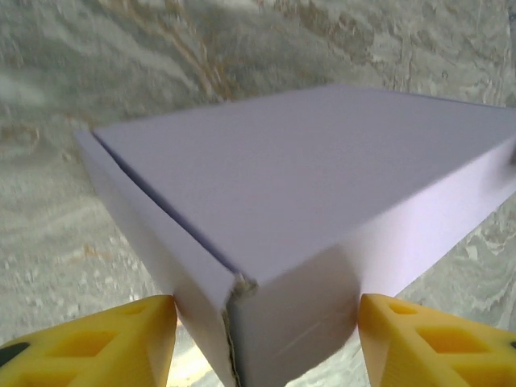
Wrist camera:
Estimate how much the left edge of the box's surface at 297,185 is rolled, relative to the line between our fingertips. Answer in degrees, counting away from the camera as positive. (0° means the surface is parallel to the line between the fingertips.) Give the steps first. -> Normal (right, down, forward): x=-0.03, y=-0.87, z=-0.49
Line between the fingertips: x=1.00, y=0.00, z=-0.03
Result: 1
